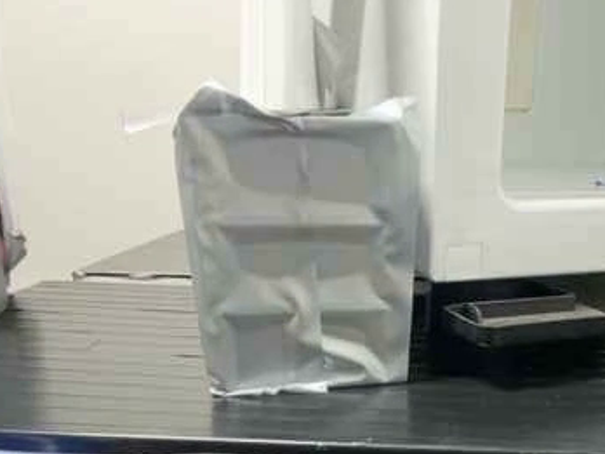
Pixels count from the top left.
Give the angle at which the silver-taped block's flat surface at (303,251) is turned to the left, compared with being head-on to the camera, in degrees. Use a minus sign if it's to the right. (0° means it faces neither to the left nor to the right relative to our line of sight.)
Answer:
-4
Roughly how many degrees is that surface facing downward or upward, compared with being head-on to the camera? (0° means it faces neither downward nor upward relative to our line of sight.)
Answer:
9 degrees down
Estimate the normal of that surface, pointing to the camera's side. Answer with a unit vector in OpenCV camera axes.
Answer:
[0.06, 0.13, -0.99]
